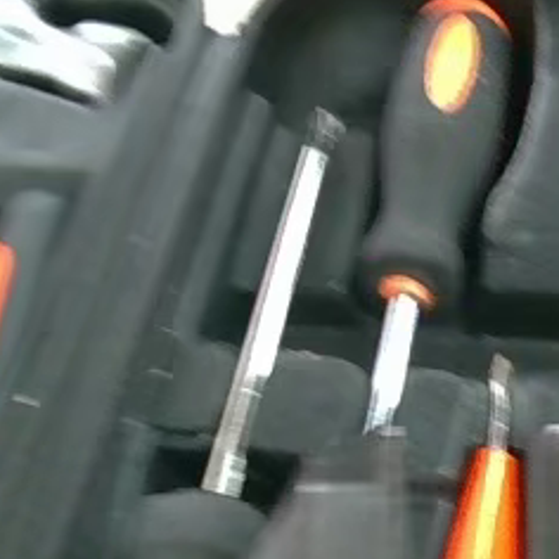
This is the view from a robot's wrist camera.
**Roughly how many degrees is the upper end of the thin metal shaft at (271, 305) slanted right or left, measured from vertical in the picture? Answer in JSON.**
{"direction": "right", "degrees": 16}

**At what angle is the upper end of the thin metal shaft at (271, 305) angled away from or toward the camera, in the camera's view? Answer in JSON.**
{"direction": "away", "degrees": 42}

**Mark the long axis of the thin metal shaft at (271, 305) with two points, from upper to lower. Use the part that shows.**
(328, 112) and (217, 493)

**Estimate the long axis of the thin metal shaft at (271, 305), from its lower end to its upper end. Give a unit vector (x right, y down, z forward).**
[0.21, -0.71, 0.67]

